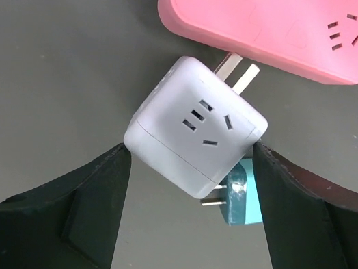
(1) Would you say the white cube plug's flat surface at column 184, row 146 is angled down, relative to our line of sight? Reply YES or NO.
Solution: YES
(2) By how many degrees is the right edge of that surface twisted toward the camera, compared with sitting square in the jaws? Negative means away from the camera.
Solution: -5
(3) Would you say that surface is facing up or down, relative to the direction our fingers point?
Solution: up
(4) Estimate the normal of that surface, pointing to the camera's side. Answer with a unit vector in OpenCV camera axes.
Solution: (0.03, 0.26, -0.96)
